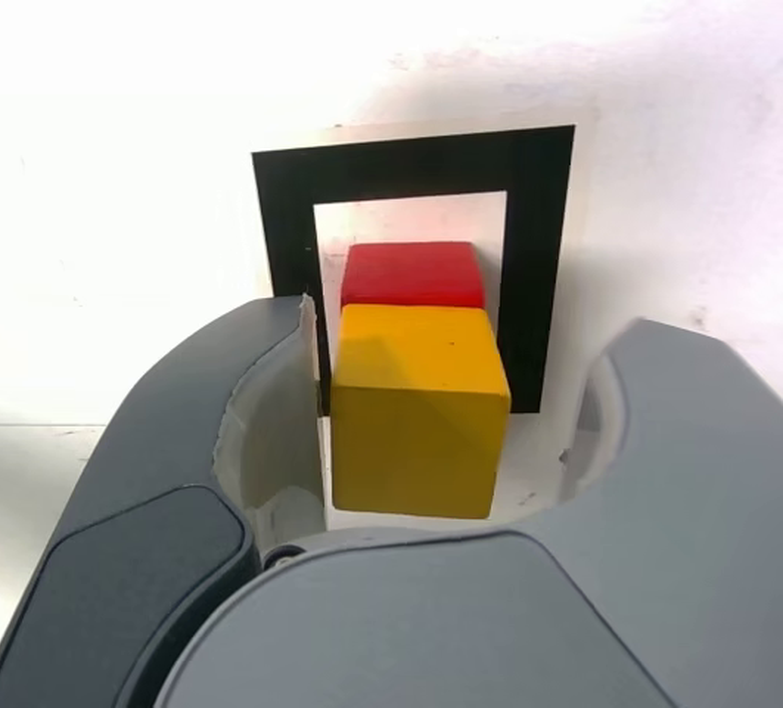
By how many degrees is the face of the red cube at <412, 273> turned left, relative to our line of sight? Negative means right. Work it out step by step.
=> Normal (right, down, forward): x=0.00, y=-0.83, z=-0.56
Result: -1
